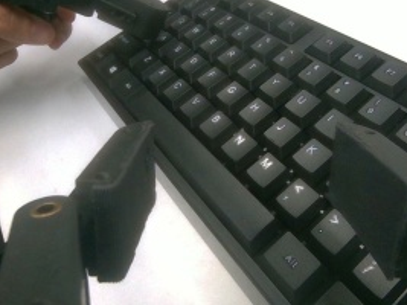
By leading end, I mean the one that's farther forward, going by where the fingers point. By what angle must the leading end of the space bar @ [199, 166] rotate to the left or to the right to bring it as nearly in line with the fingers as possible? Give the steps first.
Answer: Ends: upper [135, 93]; lower [266, 241]
Axis, lower to upper (right, down, forward): (-0.55, -0.59, 0.58)
Fingers: (0.02, -0.39, 0.92)
Result: Turn it 37 deg right.
